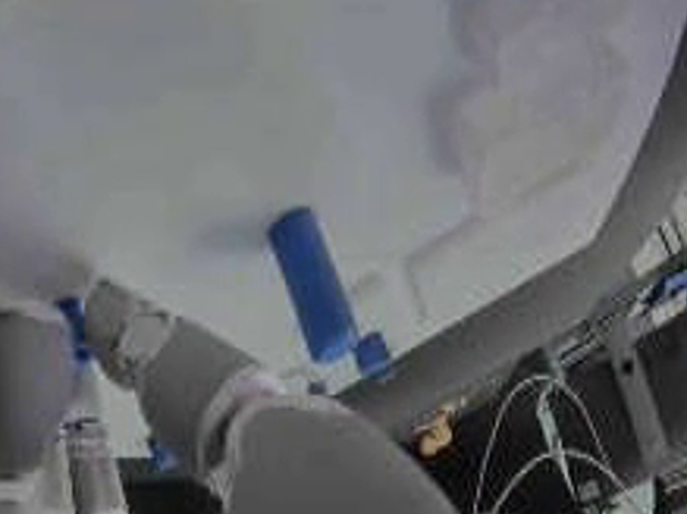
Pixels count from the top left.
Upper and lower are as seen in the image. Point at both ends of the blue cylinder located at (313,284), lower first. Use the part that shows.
(339,356) and (286,214)
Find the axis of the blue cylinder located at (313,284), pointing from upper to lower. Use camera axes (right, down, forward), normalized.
(0.40, 0.79, -0.46)
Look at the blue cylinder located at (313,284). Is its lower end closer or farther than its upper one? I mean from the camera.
closer
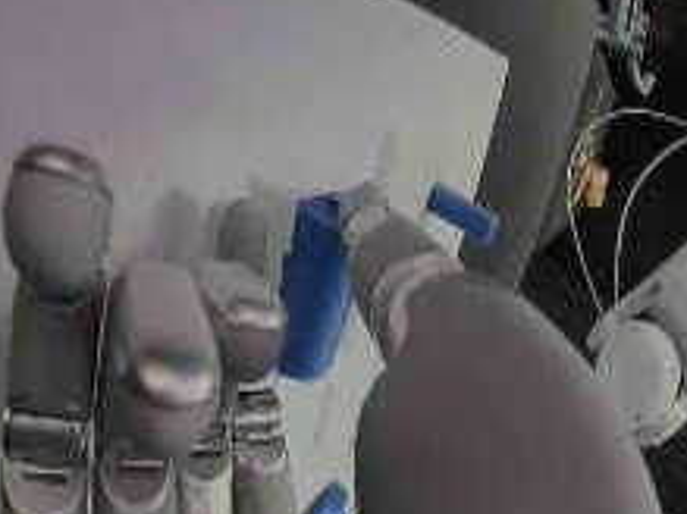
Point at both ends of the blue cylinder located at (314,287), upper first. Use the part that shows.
(317,194) and (311,379)
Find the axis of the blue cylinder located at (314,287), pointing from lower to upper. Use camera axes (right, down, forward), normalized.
(0.07, -0.89, -0.45)
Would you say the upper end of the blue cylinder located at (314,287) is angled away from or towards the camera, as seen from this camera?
towards the camera
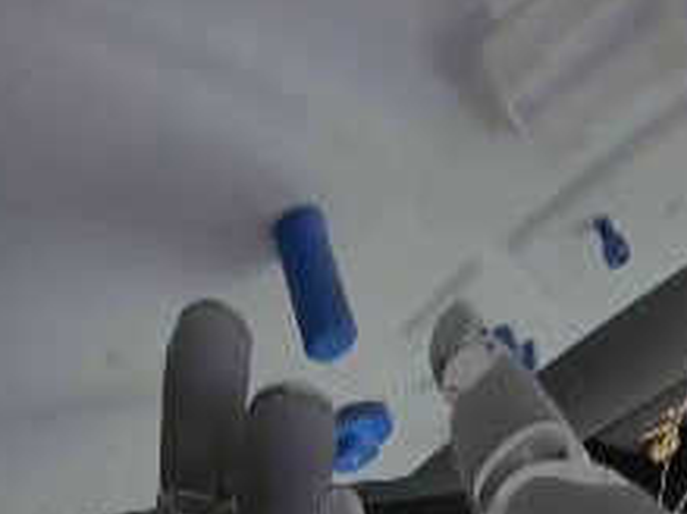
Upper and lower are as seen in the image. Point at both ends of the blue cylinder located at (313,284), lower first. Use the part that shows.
(334,358) and (293,208)
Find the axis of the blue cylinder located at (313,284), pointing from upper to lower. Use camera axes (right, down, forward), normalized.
(0.28, 0.72, -0.63)
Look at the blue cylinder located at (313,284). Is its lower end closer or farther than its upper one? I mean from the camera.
closer
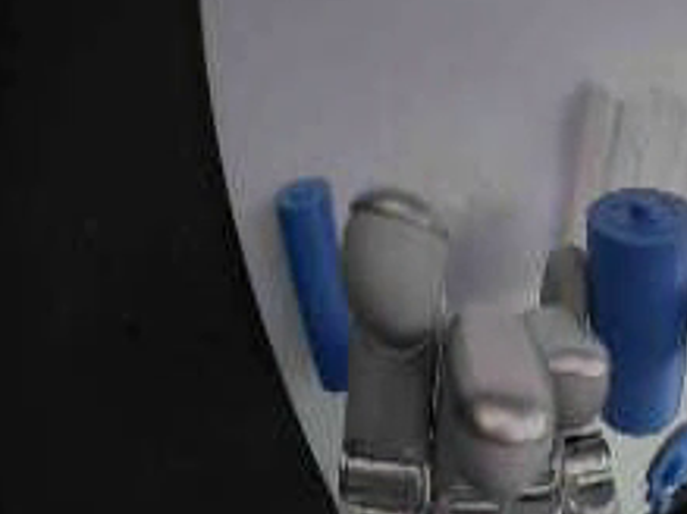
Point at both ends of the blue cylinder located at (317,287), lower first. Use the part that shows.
(340,391) and (300,179)
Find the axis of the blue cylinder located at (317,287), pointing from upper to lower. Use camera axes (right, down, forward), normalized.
(0.16, 0.84, 0.51)
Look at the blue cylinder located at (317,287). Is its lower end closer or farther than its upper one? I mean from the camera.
farther
